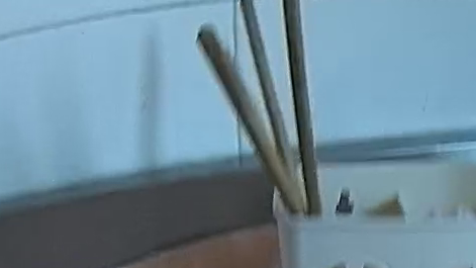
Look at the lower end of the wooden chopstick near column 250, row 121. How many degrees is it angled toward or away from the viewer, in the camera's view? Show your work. Ends: lower column 300, row 215; upper column 203, row 27
Axis, upper to lower (right, down, forward): (0.42, 0.74, 0.52)
Result: Away by 32 degrees
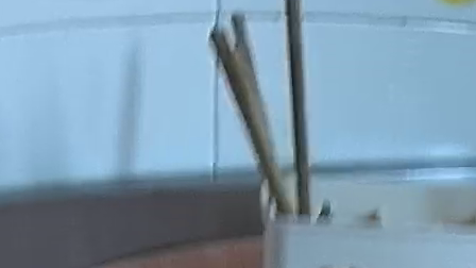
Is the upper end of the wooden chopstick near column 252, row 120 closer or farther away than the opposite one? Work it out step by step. Ends: upper column 218, row 25; lower column 287, row 215
Axis, lower to upper (right, down, forward): (-0.31, -0.82, -0.48)
Result: Closer
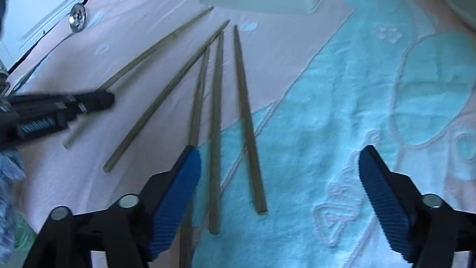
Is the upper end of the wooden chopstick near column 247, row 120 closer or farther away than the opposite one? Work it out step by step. Ends: upper column 235, row 25; lower column 262, row 213
Axis, lower to upper (right, down, forward): (-0.08, -0.78, 0.62)
Result: Farther away
